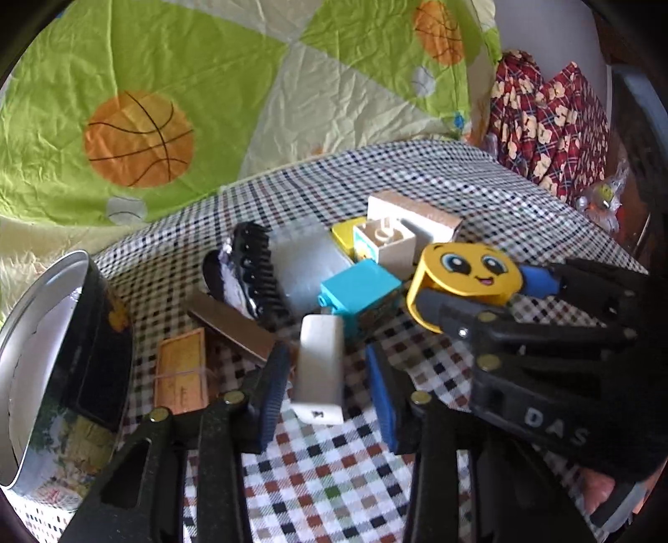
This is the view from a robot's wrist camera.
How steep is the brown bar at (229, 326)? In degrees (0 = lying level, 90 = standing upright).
1 deg.

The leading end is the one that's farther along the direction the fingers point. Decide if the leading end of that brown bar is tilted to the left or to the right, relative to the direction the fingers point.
To the left.

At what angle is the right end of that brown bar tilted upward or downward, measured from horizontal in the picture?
34 deg downward.

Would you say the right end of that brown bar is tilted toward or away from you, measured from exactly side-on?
Toward me.

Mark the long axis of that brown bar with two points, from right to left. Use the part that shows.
(273, 354) and (187, 296)

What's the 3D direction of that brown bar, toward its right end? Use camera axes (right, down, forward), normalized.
[0.85, 0.30, -0.43]

